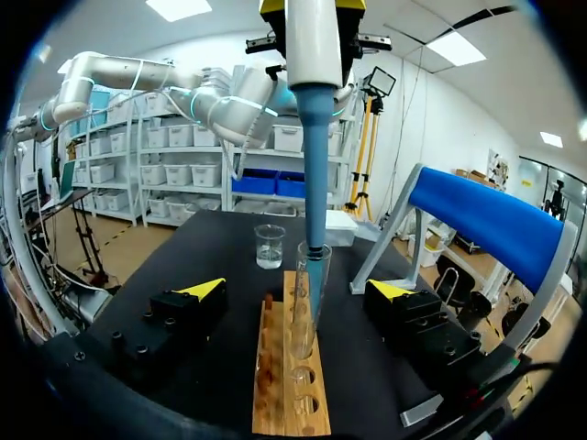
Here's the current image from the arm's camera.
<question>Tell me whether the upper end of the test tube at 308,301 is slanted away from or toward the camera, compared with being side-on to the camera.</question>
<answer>Toward.</answer>
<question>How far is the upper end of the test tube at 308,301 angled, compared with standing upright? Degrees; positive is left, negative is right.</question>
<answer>2</answer>
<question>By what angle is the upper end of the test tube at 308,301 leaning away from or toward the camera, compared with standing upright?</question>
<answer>1 degree away.</answer>
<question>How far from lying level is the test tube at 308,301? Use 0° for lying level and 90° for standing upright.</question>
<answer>87 degrees.</answer>
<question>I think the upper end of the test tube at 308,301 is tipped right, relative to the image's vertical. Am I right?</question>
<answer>Yes.</answer>
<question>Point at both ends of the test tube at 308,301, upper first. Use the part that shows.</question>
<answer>315,243 and 299,358</answer>
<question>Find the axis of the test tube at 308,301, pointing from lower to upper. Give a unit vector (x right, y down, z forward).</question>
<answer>(0.06, -0.93, -0.35)</answer>
